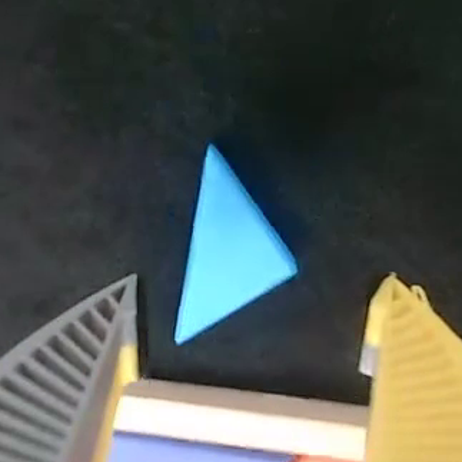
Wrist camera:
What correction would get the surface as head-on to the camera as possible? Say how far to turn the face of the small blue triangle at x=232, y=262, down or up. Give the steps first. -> Normal (right, down, forward): [-0.03, 0.39, -0.92]
Result: turn it 25° up
